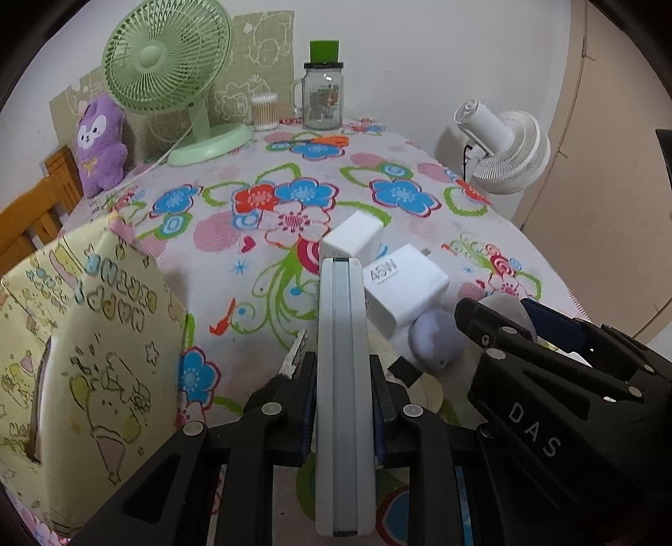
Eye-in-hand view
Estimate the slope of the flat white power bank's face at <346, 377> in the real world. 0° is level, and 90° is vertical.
4°.
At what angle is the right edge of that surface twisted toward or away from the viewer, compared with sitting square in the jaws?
3° toward.
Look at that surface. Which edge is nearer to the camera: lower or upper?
Lower.
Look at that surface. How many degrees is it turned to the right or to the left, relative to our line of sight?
0°.
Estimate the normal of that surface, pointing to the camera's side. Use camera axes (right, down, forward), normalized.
[-0.04, -0.69, -0.72]
